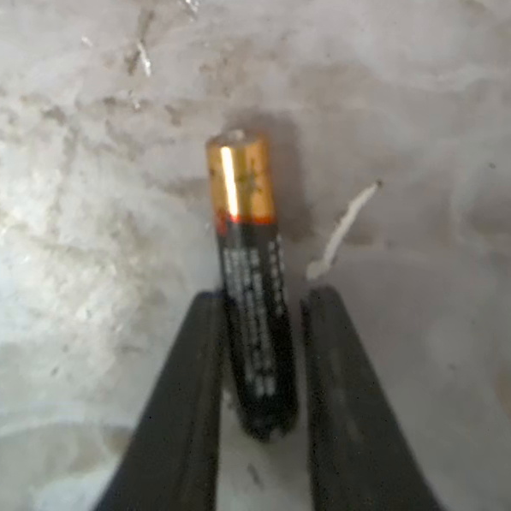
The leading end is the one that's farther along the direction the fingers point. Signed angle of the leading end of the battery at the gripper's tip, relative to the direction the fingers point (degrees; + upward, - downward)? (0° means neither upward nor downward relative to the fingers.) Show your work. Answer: Ends: upper (234, 129); lower (271, 438)
Axis, lower to upper (right, down, forward): x=-0.13, y=-0.93, z=-0.36
Fingers: x=0.00, y=-0.76, z=0.64
Result: 61
